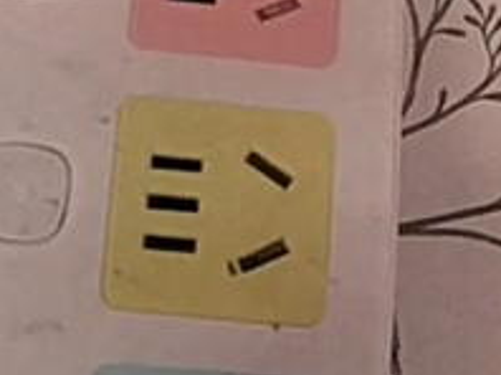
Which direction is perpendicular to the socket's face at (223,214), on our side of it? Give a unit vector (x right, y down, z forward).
(0.09, -0.26, -0.96)
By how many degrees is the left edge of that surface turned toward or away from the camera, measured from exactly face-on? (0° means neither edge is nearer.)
3° toward.
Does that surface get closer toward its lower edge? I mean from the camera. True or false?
True.
